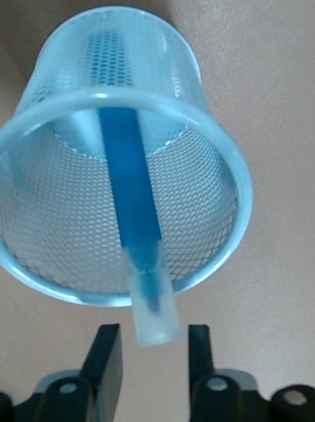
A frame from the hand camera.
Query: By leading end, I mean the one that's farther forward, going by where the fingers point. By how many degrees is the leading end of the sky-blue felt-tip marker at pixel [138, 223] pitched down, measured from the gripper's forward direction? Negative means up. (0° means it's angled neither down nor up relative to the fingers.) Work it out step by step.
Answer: Ends: upper [115, 106]; lower [162, 343]
Axis, lower to upper (right, down, forward): (-0.20, -0.95, 0.24)
Fingers: (0.05, -0.17, 0.98)
Result: -67
